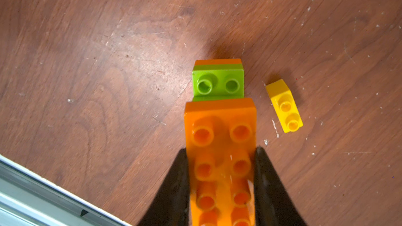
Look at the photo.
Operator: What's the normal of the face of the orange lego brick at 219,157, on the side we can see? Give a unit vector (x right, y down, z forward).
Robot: x=-0.05, y=0.43, z=-0.90
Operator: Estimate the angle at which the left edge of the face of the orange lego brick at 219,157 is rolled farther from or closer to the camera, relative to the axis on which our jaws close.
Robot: 4° closer to the camera.
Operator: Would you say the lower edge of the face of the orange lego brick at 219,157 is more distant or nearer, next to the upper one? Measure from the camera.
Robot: More distant.
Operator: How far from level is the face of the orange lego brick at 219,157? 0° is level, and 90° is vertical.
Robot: 7°.
